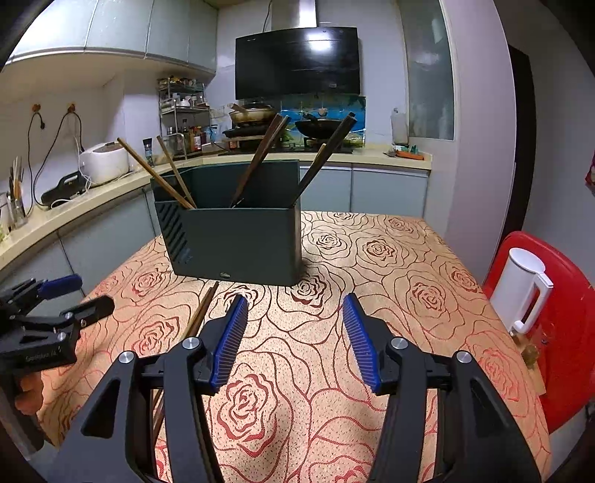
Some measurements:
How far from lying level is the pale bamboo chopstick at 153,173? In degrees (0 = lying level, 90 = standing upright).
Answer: 53 deg.
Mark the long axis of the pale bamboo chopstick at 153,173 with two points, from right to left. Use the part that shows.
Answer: 191,209 and 118,137
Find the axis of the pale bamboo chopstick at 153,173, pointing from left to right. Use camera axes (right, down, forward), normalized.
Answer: (0.58, 0.61, 0.54)
